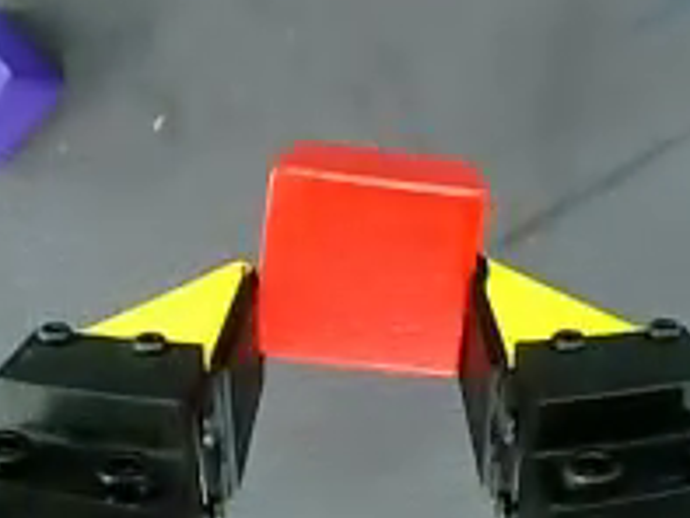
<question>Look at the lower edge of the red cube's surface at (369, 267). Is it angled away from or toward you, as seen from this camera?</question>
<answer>away</answer>
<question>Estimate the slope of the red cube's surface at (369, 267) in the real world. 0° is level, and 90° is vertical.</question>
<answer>5°</answer>
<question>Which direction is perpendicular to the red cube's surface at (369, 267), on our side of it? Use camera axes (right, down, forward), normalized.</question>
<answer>x=-0.05, y=0.28, z=-0.96</answer>
